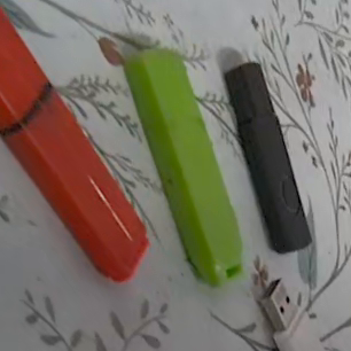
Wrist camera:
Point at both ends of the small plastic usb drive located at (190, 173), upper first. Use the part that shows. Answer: (148, 49) and (227, 282)
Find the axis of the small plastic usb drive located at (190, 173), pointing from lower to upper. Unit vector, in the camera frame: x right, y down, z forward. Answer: x=-0.32, y=-0.95, z=0.01
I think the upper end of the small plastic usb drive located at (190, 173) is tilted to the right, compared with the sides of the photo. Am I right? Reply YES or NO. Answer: NO
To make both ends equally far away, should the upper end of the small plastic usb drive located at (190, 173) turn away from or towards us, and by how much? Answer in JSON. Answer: {"turn": "none", "degrees": 0}
